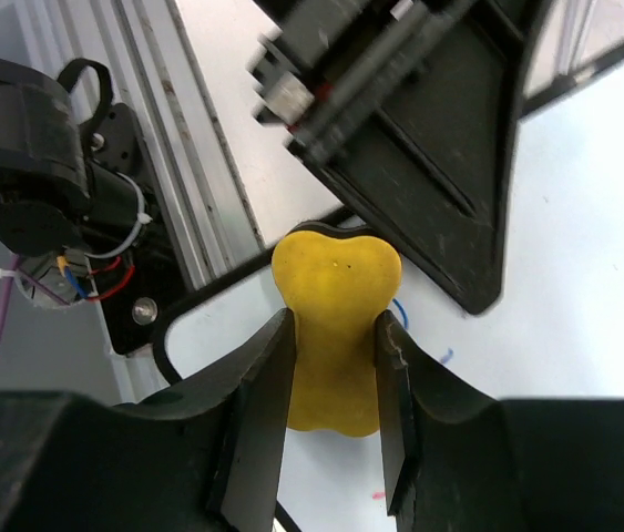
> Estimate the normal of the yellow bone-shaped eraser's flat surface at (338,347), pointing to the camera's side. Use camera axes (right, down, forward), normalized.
[-0.11, 0.35, -0.93]
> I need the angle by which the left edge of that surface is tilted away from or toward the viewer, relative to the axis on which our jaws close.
1° away from the viewer
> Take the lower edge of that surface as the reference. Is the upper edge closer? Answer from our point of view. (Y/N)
Y
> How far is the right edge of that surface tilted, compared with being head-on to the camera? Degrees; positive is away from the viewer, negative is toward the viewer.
-3
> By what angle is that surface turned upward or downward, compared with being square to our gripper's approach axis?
30° upward
